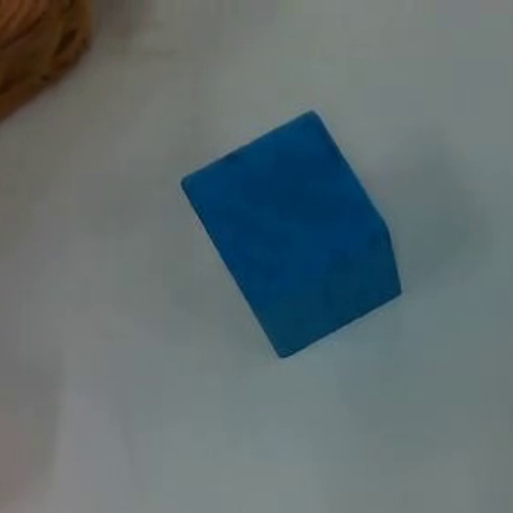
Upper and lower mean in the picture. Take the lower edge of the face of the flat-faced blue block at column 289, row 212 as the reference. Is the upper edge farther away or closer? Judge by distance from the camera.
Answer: Farther away.
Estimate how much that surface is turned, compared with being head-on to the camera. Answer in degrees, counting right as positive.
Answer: -11
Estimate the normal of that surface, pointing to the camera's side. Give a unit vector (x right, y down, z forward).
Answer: x=-0.20, y=-0.42, z=-0.89
